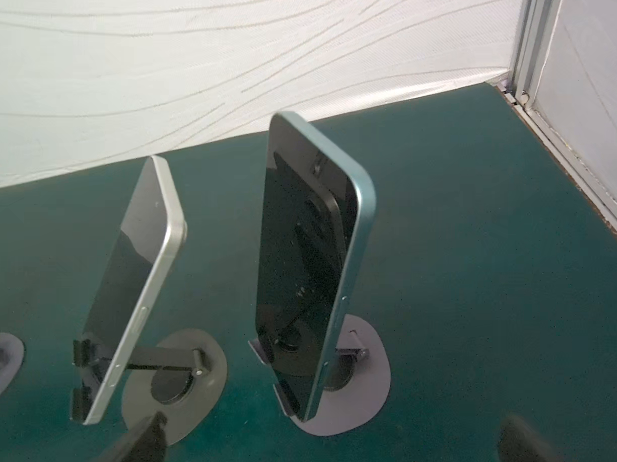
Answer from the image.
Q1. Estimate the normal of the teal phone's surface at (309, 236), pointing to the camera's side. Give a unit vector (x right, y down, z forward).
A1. (-0.80, 0.21, -0.57)

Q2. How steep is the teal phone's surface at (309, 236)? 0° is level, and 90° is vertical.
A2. 66 degrees

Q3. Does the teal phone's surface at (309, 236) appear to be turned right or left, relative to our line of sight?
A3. left

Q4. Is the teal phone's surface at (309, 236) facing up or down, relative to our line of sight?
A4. down

